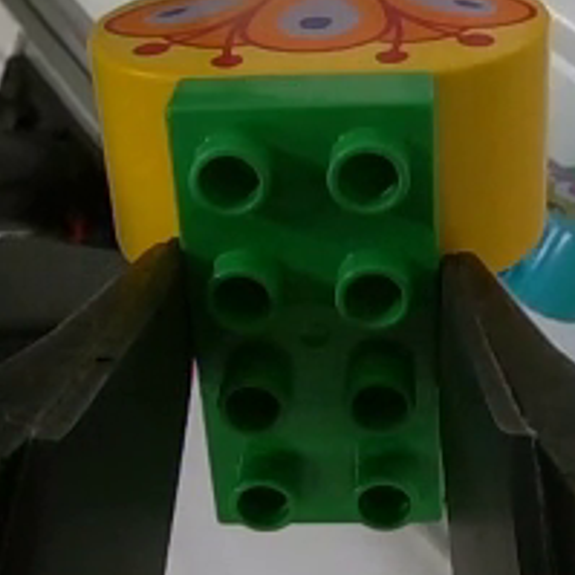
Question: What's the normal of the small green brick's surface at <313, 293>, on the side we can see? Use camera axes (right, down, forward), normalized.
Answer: [-0.09, 0.49, -0.87]

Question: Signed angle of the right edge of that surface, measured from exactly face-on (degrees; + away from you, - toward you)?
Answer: -5

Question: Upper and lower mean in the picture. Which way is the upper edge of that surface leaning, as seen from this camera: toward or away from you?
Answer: toward me

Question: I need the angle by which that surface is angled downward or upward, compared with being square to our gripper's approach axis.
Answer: 28° upward

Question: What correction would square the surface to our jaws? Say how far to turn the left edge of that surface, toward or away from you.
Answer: turn it 2° toward me

